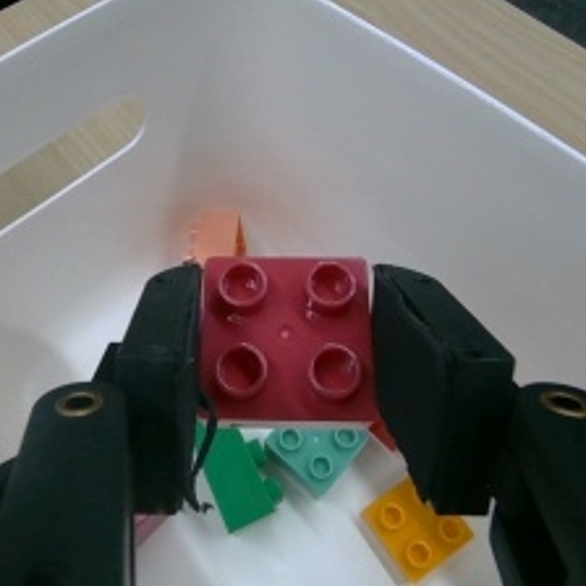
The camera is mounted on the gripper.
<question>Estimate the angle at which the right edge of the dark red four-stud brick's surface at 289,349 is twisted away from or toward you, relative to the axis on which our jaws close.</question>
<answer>toward me by 4°</answer>
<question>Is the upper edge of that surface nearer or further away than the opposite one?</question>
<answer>further away</answer>
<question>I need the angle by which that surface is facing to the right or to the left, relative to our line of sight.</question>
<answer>to the right by 2°</answer>
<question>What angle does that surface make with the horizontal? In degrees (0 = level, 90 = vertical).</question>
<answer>9°</answer>
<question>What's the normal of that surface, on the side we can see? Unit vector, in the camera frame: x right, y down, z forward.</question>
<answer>[0.04, -0.31, -0.95]</answer>
